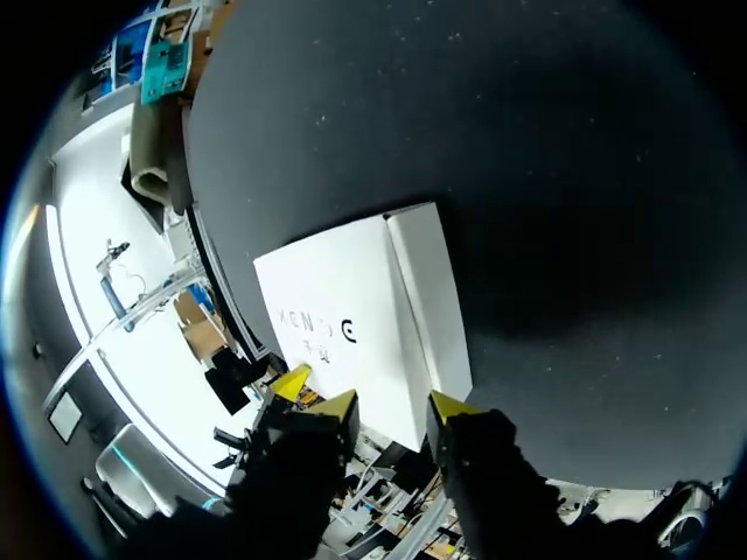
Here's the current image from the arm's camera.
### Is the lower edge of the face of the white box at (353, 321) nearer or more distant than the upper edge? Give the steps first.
Normal (right, down, forward): x=-0.69, y=0.26, z=-0.68
Result: More distant.

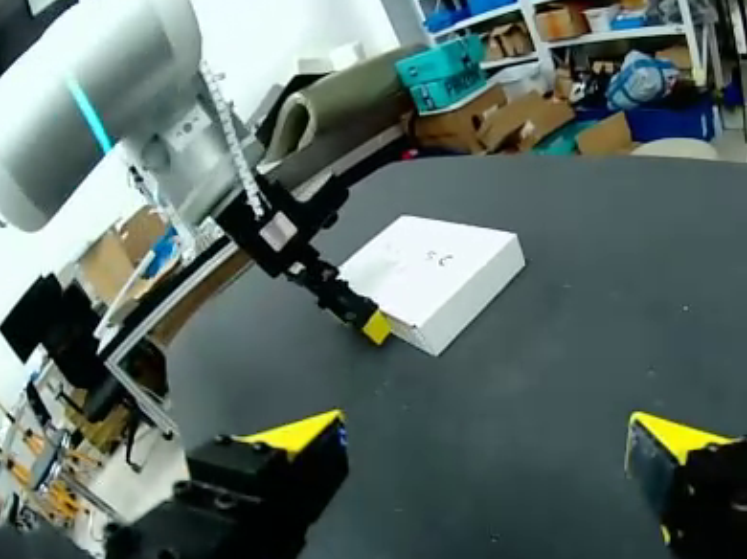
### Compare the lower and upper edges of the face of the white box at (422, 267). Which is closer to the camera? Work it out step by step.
Normal (right, down, forward): x=-0.47, y=-0.76, z=-0.44
Result: Lower.

